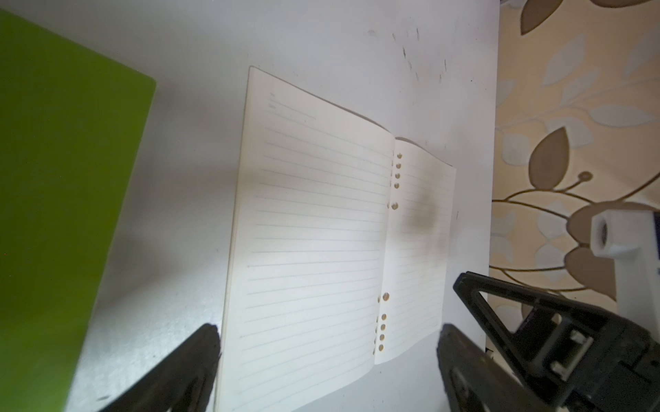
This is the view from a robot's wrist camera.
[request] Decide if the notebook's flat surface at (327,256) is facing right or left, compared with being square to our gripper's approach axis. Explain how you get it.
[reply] Normal (right, down, forward): [0.65, 0.06, -0.76]
Fingers: [0.00, -0.45, 0.89]
Result: right
